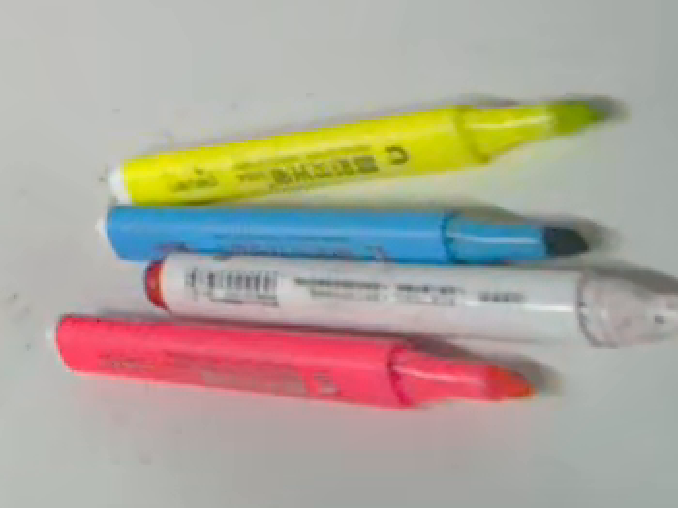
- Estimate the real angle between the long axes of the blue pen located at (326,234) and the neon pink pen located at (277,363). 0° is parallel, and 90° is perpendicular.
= 1°
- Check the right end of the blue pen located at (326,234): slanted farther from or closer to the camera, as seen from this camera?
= closer
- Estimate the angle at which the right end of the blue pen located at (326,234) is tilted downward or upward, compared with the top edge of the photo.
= 2° down
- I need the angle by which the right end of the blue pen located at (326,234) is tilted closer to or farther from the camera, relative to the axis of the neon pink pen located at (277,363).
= 0°
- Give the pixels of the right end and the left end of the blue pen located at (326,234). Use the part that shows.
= (584,242) and (105,227)
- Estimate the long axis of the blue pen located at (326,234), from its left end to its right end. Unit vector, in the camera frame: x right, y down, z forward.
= [0.88, -0.01, -0.48]
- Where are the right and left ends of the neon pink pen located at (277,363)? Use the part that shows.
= (533,386) and (57,342)
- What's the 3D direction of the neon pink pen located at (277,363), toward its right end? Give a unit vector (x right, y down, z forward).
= [0.88, -0.03, -0.48]
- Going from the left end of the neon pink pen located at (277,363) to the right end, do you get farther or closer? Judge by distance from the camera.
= closer
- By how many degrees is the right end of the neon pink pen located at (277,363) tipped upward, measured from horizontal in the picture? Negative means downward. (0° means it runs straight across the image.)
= -5
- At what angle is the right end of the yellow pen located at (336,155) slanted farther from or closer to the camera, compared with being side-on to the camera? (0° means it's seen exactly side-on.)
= 24° closer
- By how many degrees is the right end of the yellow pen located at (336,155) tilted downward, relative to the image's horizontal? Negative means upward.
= -8
